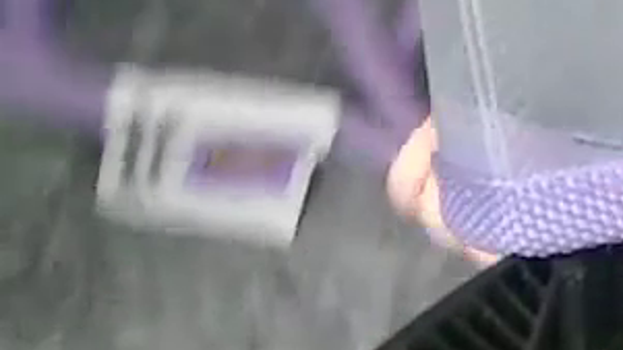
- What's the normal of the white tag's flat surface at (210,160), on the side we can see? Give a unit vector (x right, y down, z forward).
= [-0.27, 0.23, -0.94]
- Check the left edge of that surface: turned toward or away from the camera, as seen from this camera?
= Away.
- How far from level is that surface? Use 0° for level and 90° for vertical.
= 0°.
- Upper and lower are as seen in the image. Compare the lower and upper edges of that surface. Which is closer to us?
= Upper.
